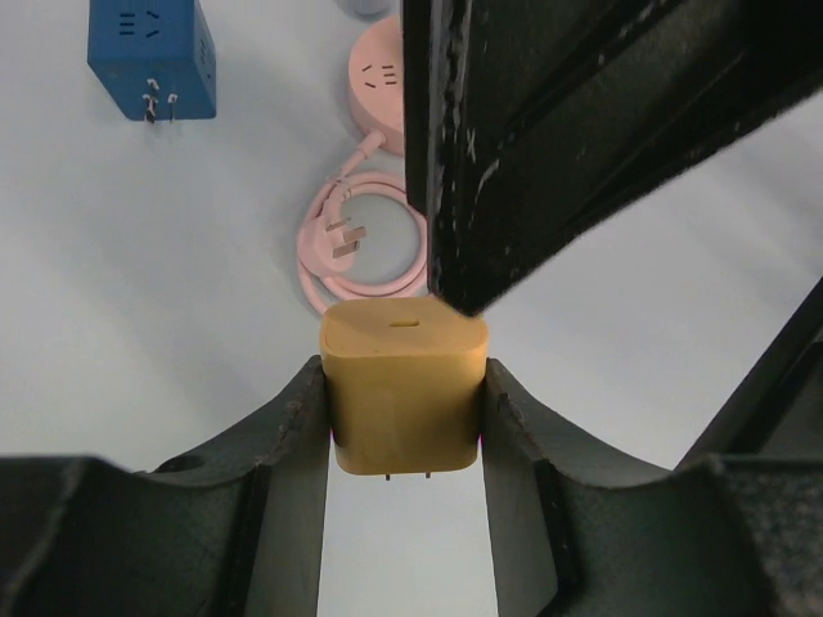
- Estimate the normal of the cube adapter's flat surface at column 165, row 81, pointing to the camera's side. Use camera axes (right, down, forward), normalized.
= (0.13, 0.95, -0.29)
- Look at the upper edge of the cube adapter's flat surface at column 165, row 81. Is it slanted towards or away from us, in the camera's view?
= towards
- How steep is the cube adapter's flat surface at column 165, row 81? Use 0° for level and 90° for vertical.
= 87°
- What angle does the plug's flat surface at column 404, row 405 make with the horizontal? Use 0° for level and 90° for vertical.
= 38°
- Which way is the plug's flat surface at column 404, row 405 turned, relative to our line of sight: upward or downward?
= down
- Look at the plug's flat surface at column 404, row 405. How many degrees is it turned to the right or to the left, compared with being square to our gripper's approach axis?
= right by 3°
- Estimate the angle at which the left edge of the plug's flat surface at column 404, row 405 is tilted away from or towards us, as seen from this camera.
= towards by 2°
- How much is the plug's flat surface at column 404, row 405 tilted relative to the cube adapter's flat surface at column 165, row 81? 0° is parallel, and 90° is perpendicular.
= 50°
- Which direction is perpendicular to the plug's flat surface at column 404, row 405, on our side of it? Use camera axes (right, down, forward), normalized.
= (0.04, 0.39, -0.92)
